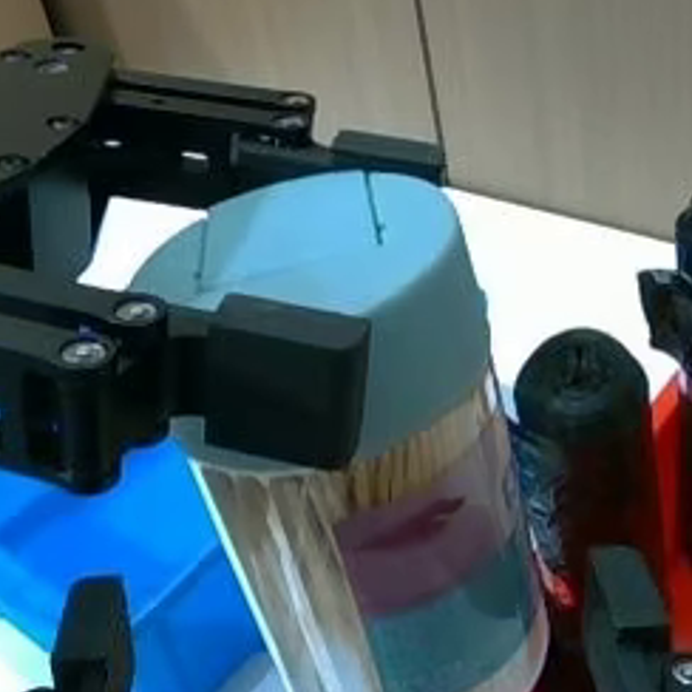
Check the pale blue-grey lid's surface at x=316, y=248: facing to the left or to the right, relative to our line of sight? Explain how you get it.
Normal (right, down, forward): (-0.18, -0.83, -0.53)
Result: left
